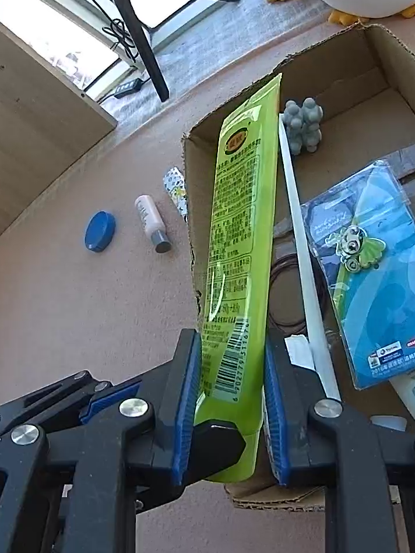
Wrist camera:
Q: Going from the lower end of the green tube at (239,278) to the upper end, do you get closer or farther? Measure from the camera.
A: farther
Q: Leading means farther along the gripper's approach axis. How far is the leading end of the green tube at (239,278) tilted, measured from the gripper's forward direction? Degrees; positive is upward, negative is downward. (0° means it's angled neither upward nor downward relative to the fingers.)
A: 56
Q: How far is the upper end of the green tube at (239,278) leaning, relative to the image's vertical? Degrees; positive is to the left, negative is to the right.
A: -4
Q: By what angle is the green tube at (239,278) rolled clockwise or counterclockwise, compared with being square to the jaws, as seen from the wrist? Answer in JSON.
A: {"direction": "CW", "degrees": 5}
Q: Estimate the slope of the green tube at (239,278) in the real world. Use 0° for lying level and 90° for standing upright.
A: 1°
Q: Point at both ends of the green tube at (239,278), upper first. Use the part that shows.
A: (251,73) and (223,481)
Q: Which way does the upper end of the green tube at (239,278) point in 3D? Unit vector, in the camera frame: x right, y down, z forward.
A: (0.09, -0.97, 0.24)
